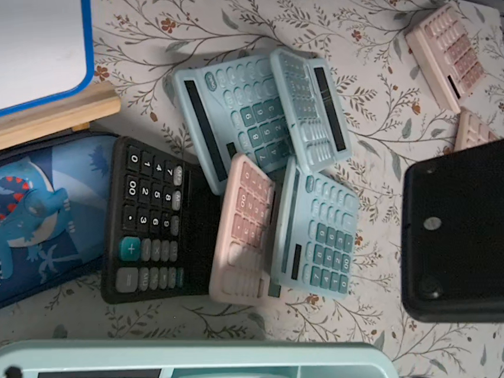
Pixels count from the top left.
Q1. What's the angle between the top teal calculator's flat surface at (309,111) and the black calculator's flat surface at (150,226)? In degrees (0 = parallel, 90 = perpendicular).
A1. 13°

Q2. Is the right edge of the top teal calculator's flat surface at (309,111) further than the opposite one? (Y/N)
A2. Y

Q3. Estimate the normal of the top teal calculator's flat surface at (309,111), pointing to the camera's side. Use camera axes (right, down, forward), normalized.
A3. x=0.87, y=-0.24, z=-0.43

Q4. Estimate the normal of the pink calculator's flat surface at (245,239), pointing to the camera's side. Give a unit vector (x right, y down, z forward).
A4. x=0.92, y=0.07, z=-0.39

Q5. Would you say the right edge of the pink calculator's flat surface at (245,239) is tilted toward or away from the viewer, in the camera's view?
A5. Away

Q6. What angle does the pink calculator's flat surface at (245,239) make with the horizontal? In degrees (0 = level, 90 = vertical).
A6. 39°

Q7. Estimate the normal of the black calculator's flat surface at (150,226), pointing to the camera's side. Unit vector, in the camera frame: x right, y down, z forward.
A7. x=0.93, y=-0.03, z=-0.36

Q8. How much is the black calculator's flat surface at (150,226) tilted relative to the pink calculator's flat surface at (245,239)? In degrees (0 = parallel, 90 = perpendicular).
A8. 6°

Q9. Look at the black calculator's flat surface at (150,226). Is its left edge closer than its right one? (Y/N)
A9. Y

